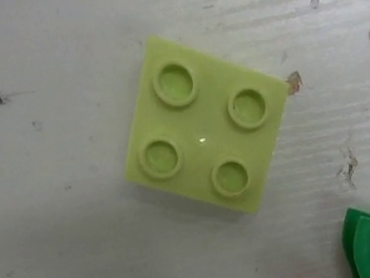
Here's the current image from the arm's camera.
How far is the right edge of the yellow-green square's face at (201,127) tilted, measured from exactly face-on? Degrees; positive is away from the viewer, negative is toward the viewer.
-5
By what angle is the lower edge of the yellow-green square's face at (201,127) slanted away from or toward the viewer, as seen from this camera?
2° away.
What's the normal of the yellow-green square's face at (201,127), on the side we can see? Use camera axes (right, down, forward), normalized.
x=-0.12, y=0.05, z=-0.99
